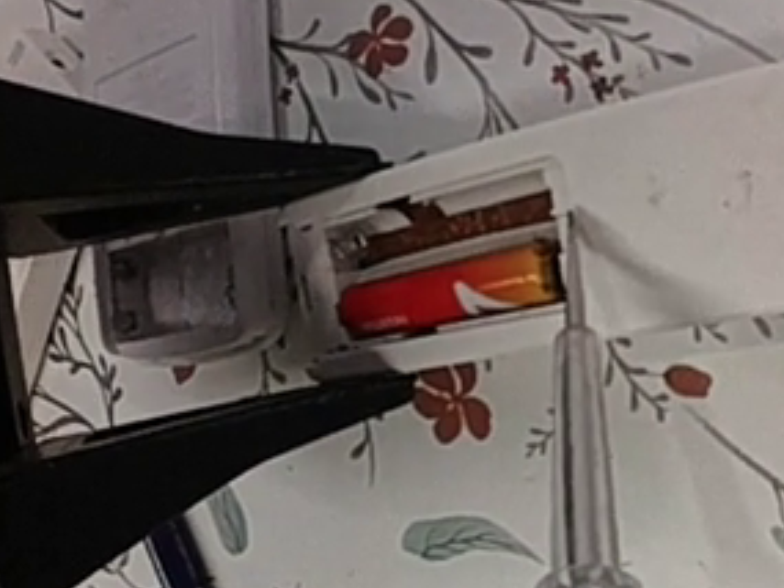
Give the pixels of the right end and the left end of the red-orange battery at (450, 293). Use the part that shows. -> (561, 268) and (340, 320)
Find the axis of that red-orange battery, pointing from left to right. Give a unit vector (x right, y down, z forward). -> (0.73, -0.18, -0.65)
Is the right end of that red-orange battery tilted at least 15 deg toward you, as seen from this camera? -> Yes.
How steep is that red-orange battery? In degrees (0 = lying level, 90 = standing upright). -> 4 deg.
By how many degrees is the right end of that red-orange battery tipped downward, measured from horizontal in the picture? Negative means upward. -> -13
